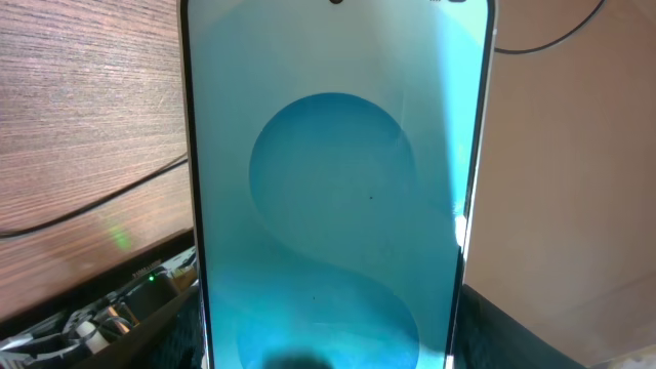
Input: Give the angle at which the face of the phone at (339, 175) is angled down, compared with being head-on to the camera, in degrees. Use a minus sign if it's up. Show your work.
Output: Normal (right, down, forward): [-0.01, 0.23, -0.97]
Result: 12
